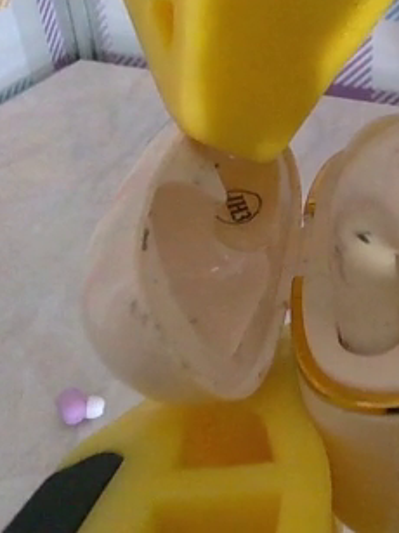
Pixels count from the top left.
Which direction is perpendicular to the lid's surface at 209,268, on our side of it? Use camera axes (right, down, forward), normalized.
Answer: (0.68, -0.34, -0.65)
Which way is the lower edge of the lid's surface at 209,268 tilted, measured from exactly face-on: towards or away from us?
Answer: towards us
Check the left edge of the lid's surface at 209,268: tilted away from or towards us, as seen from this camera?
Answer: towards us
